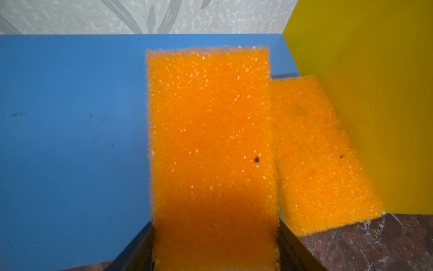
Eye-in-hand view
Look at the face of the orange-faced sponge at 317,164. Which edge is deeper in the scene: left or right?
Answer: the right edge
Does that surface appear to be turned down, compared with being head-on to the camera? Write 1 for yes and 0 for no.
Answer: 0
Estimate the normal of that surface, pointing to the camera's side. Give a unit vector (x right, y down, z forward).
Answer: (0.08, -0.38, -0.92)
